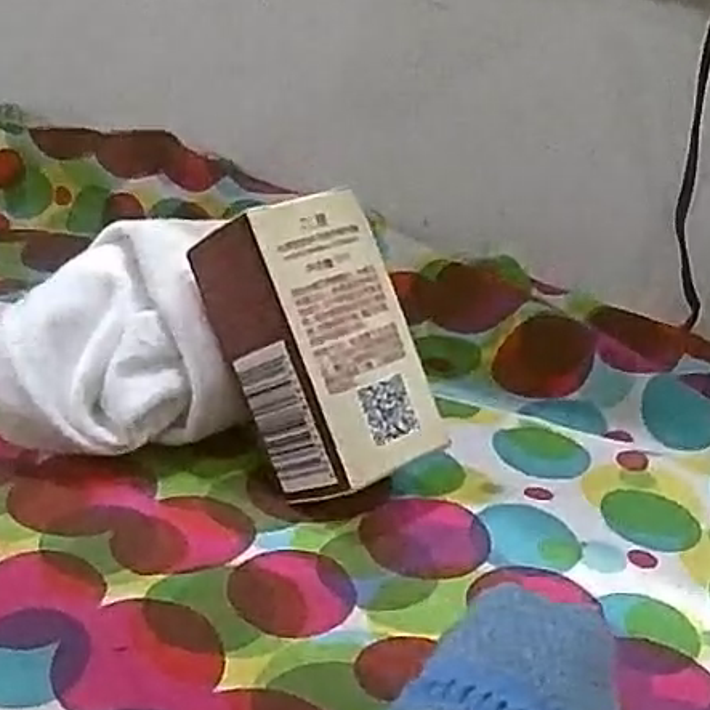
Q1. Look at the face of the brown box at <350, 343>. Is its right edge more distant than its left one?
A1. Yes

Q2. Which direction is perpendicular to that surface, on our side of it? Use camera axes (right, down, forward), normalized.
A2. [0.51, -0.15, -0.85]

